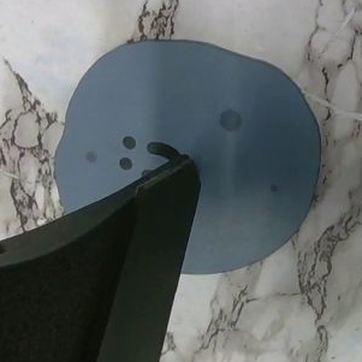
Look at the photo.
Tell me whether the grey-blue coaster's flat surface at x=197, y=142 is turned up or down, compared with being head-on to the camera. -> down
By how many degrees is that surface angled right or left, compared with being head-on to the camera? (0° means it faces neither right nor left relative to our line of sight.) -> left by 13 degrees
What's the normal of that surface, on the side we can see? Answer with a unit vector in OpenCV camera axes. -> [-0.24, 0.41, -0.88]
